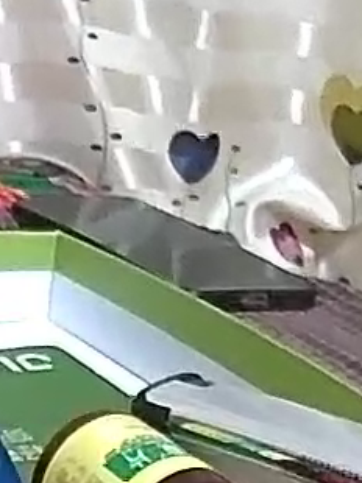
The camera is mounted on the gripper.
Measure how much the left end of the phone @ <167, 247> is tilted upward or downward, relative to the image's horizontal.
Up by 22 degrees
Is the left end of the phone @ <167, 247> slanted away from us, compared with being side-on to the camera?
Yes
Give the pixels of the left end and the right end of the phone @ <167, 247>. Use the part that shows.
<20, 192> and <311, 310>
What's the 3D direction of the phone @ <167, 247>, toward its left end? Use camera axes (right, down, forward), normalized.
x=-0.69, y=-0.28, z=0.66
